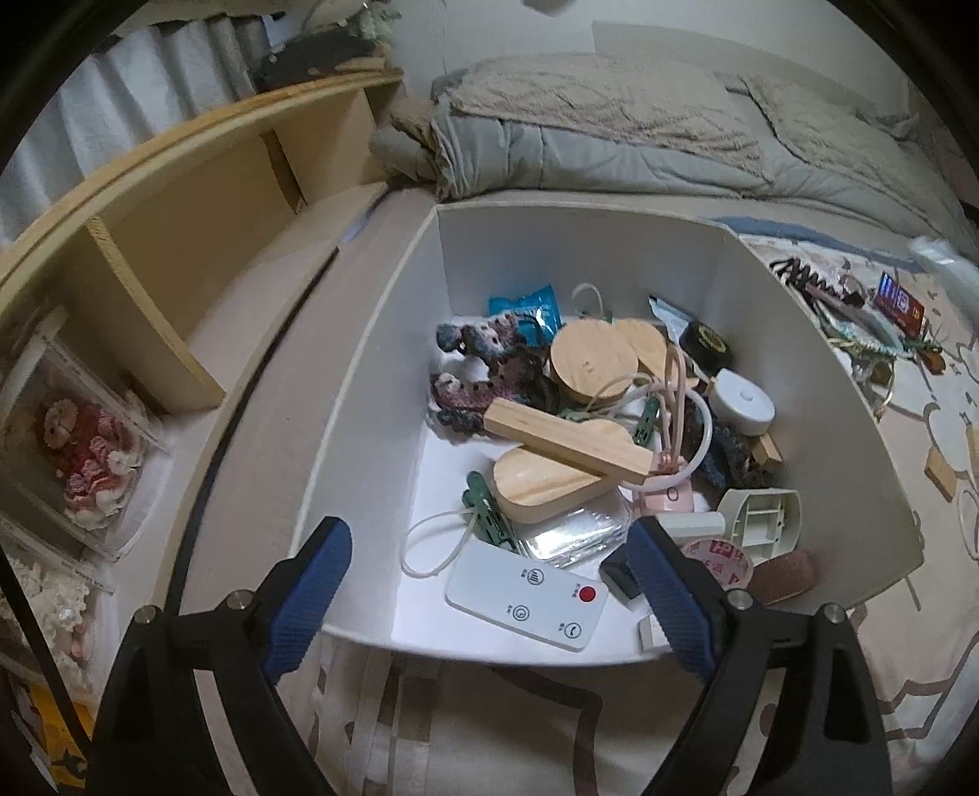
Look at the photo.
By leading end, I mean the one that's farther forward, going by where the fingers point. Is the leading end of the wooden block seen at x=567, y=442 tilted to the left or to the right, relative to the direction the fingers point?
To the left.
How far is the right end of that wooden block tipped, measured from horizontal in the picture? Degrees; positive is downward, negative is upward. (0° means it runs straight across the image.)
22
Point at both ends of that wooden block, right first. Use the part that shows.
x=648, y=475 and x=486, y=410
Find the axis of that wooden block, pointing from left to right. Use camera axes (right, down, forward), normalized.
(0.88, 0.34, -0.33)
